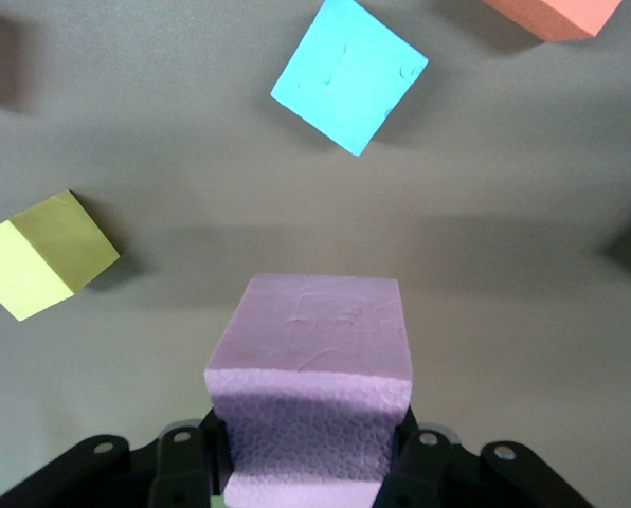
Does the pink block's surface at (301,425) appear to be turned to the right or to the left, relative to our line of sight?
to the left

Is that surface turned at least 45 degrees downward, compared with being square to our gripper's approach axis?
nope

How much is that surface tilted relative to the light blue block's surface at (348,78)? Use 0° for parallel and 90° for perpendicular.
2 degrees

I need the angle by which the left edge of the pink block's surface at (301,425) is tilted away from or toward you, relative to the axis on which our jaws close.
away from me by 3 degrees

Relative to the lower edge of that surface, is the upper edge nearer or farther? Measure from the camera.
nearer

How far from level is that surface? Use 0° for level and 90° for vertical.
2 degrees

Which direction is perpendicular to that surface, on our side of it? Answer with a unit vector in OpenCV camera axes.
x=-0.10, y=0.42, z=-0.90

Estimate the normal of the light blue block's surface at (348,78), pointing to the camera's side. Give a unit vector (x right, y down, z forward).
x=-0.12, y=0.44, z=-0.89

